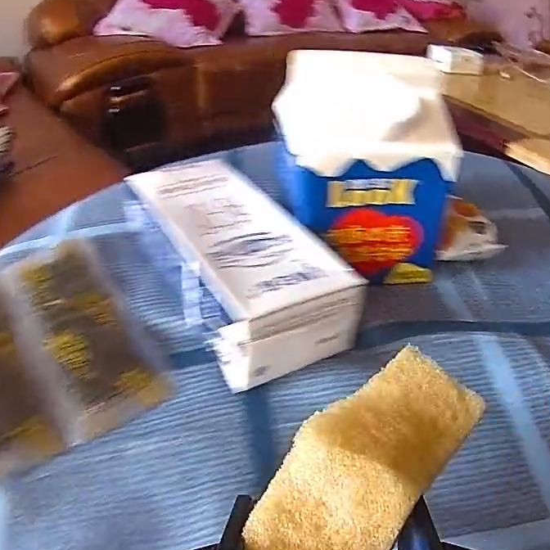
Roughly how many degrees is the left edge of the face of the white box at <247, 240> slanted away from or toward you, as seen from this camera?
Toward by 2°

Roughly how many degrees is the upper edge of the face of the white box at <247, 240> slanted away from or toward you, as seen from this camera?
Away by 56°

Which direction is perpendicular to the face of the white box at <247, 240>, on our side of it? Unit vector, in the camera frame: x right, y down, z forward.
[0.06, -0.79, -0.61]

